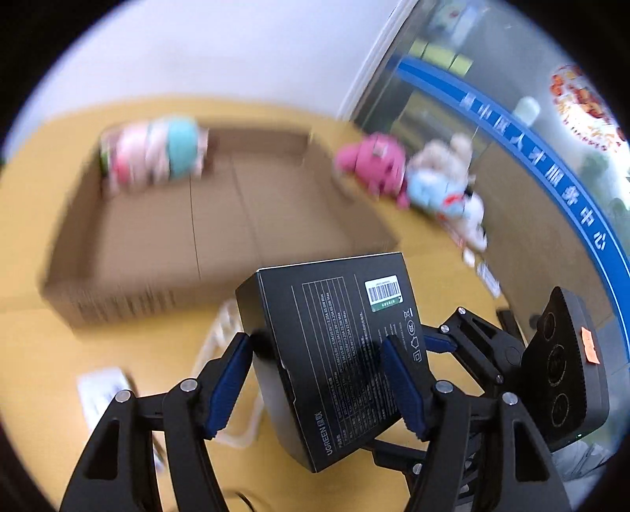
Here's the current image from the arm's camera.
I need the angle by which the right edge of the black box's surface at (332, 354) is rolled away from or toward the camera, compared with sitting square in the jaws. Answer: away from the camera by 27°
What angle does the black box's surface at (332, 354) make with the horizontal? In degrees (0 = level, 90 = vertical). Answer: 21°
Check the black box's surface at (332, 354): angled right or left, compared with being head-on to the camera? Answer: right
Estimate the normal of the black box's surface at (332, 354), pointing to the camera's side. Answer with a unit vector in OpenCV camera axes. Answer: [0.47, -0.27, -0.84]
